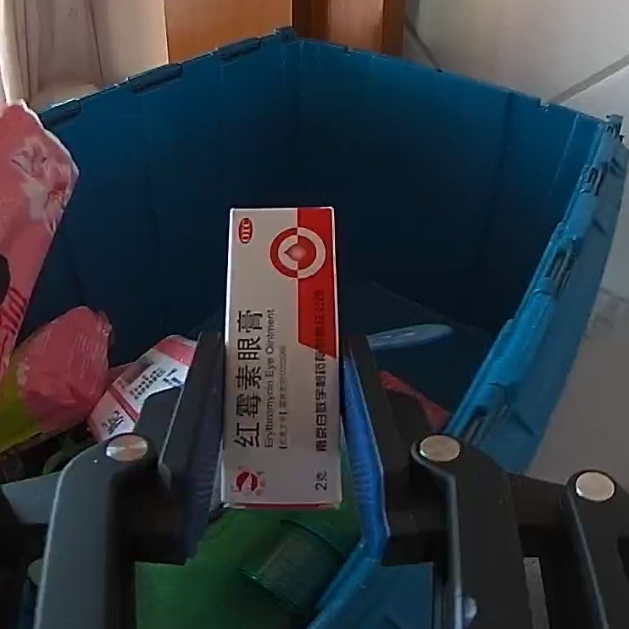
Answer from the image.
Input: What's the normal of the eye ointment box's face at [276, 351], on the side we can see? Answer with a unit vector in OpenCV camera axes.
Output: (0.05, -0.26, -0.96)
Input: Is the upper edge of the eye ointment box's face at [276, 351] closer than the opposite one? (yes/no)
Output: No
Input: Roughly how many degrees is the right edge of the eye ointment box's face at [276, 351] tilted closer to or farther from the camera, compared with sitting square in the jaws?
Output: Closer to the camera by 1°
